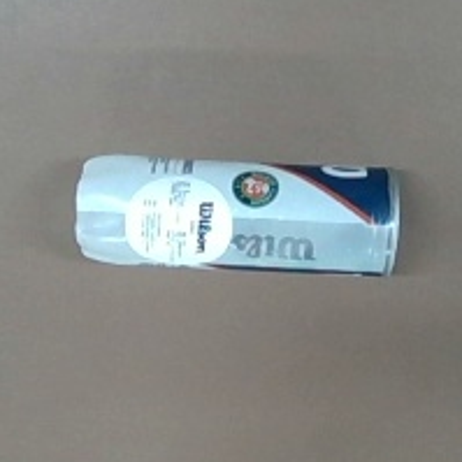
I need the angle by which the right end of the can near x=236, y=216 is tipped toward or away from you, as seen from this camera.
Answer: 1 degree toward
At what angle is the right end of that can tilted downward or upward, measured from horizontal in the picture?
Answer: 4 degrees down
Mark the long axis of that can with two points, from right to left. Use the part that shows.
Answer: x=398, y=229 and x=76, y=204
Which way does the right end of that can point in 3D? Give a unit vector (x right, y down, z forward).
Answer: (1.00, 0.08, -0.02)
